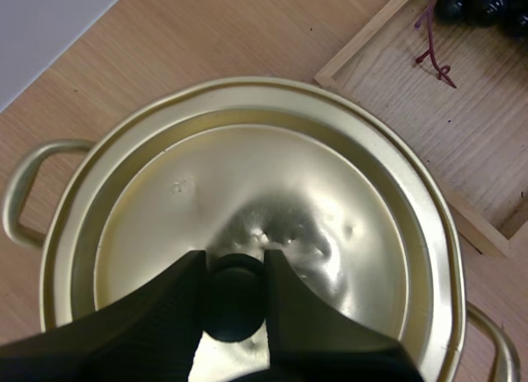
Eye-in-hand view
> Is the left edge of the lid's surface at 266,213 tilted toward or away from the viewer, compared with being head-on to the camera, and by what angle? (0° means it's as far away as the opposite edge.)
6 degrees away from the viewer
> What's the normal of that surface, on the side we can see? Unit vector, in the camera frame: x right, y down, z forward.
[-0.10, -0.02, -0.99]
